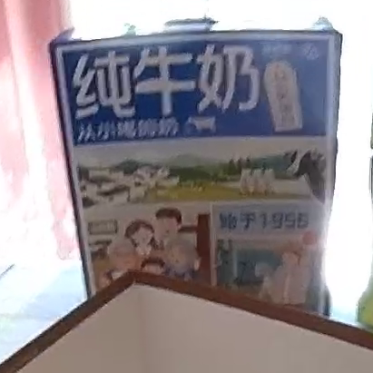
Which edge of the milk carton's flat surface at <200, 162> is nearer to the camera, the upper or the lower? Upper.
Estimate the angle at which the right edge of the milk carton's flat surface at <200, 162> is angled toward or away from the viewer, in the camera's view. 2° toward.
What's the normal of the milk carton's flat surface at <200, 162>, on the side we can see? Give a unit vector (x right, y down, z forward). (-0.05, 0.36, -0.93)
